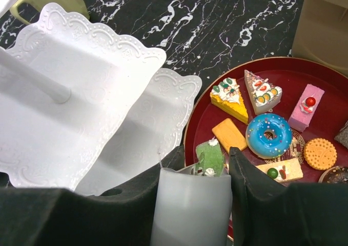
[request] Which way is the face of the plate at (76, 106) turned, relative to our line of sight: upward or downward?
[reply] up
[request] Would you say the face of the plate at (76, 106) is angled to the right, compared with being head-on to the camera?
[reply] no
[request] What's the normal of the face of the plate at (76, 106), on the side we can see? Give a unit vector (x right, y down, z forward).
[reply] [-0.27, -0.31, -0.91]
